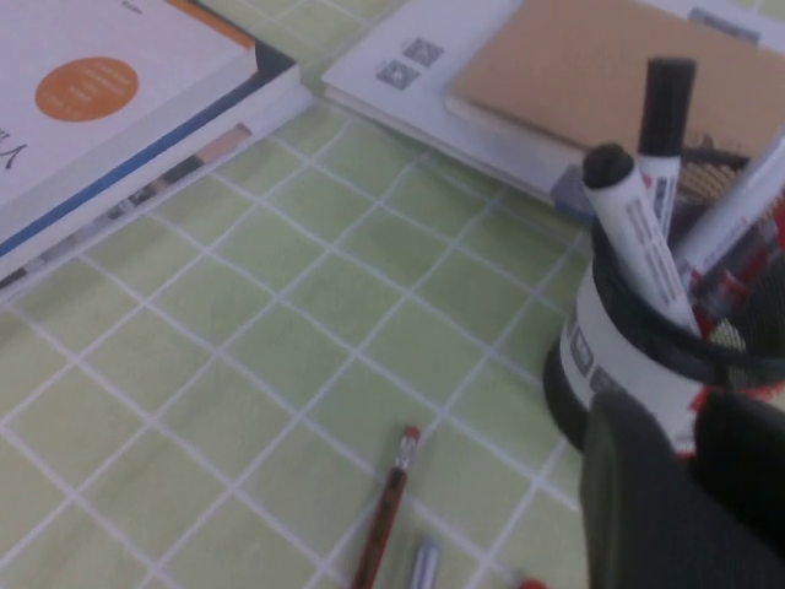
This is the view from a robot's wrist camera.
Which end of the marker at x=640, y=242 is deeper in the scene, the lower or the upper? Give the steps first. Ends: upper x=596, y=147; lower x=685, y=337
Axis, lower to upper (right, down, forward): [-0.51, -0.72, -0.48]
Result: The lower end
